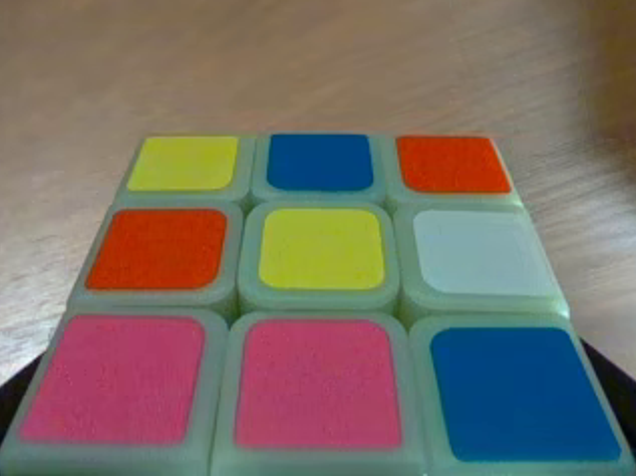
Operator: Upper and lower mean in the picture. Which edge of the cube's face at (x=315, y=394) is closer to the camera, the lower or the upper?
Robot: The lower edge.
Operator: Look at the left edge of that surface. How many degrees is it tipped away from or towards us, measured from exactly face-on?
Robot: 0°.
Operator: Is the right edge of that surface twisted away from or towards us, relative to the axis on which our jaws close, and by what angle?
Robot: 0°.
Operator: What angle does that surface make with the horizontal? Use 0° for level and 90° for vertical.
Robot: 79°.
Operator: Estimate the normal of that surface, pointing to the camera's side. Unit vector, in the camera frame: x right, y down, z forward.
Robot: [0.00, -0.71, -0.71]
